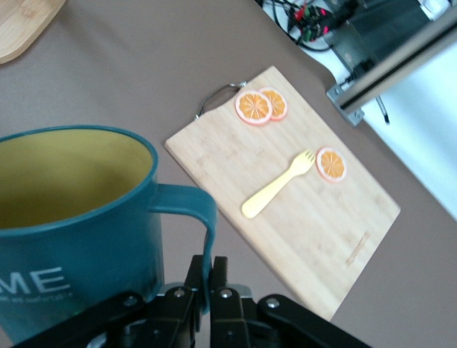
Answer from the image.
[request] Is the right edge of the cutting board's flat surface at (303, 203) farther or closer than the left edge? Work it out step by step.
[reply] Normal (right, down, forward): (0.32, -0.28, -0.90)
Result: Farther.
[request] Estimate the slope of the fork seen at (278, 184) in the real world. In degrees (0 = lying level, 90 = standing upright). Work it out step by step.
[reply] Ends: right (313, 153); left (243, 214)
Axis, left to right (right, down, forward): (0.73, -0.55, 0.42)
Up: (0.33, -0.29, -0.90)
Result: 1 degree.
